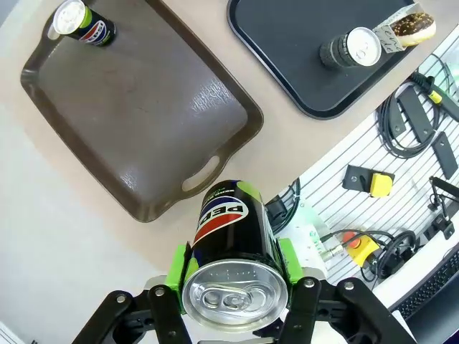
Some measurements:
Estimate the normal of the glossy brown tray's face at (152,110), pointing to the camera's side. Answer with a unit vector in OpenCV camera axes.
[0.02, 0.31, -0.95]

